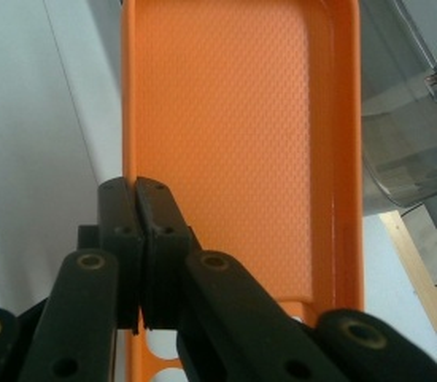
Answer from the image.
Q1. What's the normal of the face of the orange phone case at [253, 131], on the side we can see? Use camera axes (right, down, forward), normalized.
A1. x=0.39, y=0.04, z=-0.92

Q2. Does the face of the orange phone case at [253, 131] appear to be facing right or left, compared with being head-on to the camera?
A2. Right

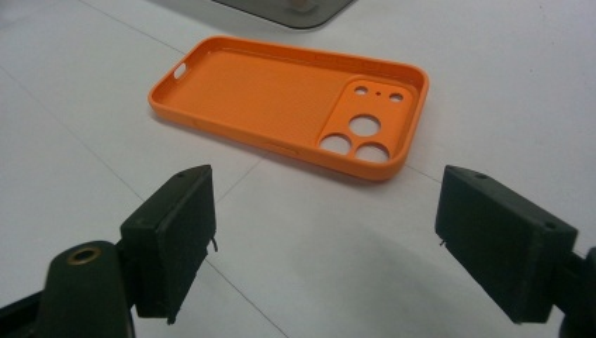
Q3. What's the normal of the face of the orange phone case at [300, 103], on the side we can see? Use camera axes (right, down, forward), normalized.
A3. x=-0.12, y=-0.56, z=-0.82

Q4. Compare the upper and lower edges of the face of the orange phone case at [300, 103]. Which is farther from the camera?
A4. Upper

